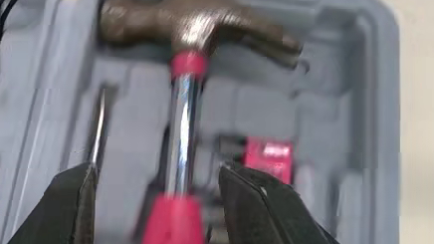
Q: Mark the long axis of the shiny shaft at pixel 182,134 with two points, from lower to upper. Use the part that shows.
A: 177,195 and 186,73
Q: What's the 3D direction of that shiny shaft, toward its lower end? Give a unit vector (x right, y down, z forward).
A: x=-0.05, y=0.97, z=-0.25
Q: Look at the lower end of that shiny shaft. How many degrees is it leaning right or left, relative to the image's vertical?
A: left by 4°
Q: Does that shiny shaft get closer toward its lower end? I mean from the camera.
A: yes
